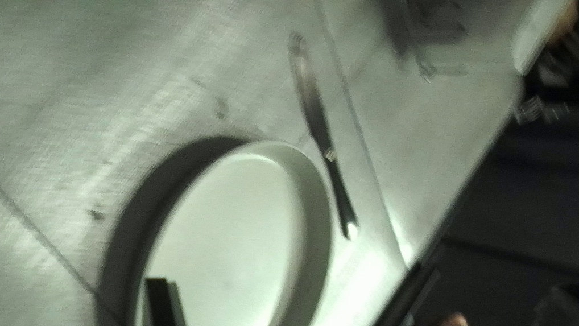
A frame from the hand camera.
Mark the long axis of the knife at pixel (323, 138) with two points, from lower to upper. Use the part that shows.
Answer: (354, 238) and (290, 34)
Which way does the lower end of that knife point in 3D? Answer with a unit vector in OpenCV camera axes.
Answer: x=0.30, y=0.76, z=0.58
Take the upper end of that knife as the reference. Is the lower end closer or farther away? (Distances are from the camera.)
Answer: Farther away
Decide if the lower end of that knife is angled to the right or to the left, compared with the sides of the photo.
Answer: To the right
